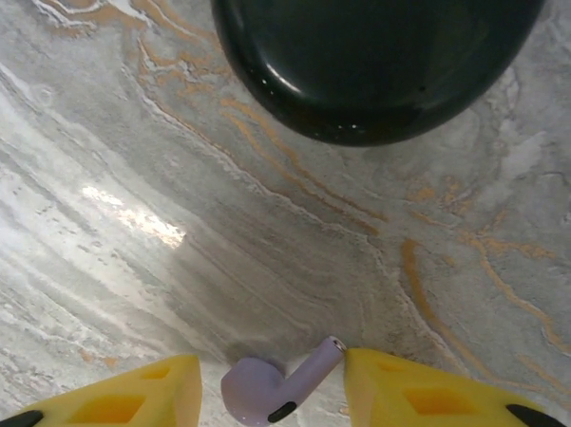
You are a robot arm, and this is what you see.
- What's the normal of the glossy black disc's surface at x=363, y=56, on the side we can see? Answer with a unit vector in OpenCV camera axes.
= (-0.06, 0.34, -0.94)
